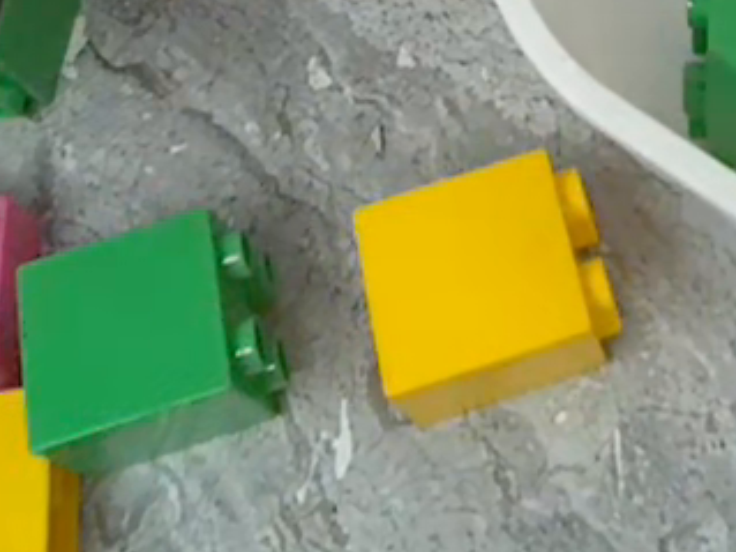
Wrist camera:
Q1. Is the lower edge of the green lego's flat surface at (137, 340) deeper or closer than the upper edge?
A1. closer

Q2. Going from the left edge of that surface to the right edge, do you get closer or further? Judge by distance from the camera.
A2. closer

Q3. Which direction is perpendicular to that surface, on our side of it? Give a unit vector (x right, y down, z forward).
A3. [-0.25, -0.22, -0.94]

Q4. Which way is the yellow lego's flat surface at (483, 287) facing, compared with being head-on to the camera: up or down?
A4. up

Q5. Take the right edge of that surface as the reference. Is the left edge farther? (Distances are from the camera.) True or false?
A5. true

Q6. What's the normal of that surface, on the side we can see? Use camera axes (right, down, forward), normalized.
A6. [-0.24, -0.20, -0.95]

